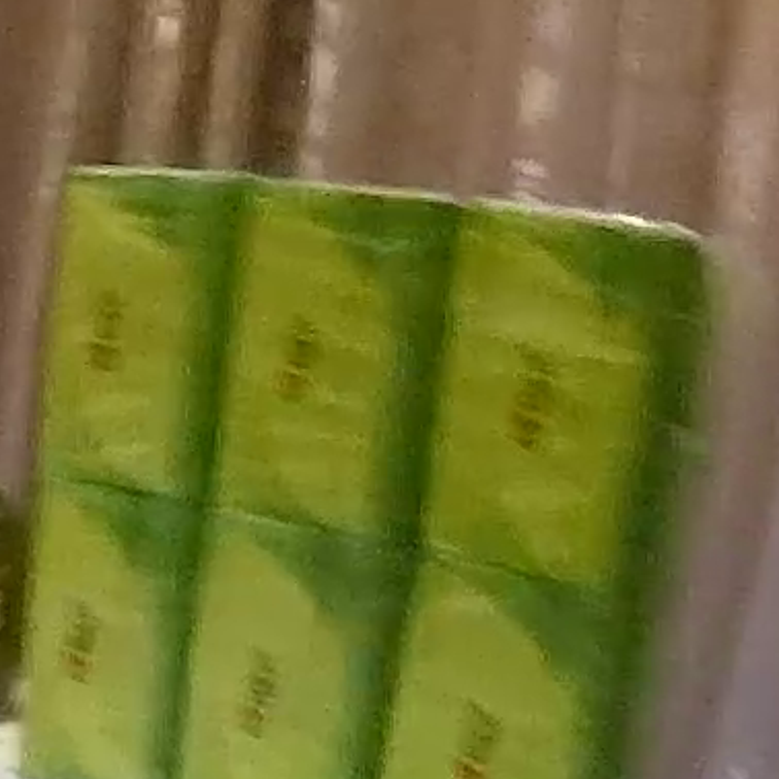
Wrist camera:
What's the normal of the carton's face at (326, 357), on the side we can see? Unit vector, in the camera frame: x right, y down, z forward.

[-0.39, -0.04, -0.92]

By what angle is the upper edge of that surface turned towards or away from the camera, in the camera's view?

3° away

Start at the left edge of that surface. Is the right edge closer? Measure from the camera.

Yes

